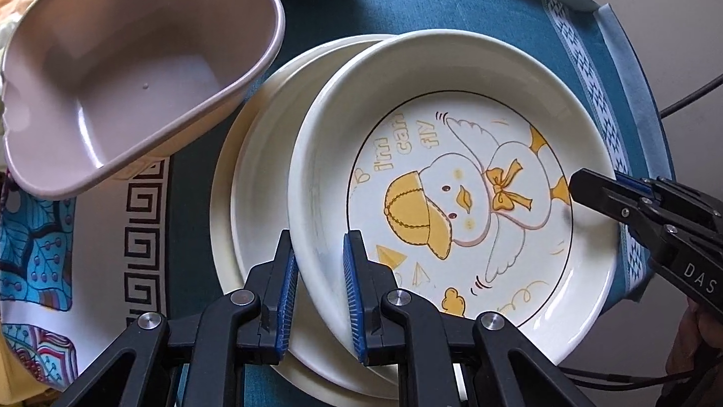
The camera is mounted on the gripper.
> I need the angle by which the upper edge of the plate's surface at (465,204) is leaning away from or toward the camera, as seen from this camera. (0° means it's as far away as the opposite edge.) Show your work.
Normal (right, down, forward): x=0.15, y=-0.22, z=-0.96
Result: Away by 14°
